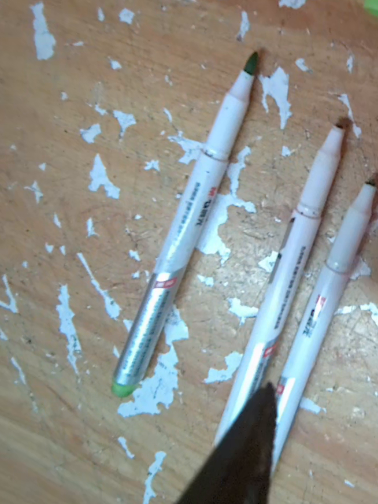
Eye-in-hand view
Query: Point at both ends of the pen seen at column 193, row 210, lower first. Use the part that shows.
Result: column 120, row 397 and column 255, row 51
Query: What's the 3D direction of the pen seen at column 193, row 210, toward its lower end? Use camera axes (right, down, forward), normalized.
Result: x=-0.30, y=0.83, z=0.48
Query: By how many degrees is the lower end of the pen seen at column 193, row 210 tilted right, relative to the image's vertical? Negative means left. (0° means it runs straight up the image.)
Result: -21
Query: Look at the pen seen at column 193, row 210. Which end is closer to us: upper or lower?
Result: upper
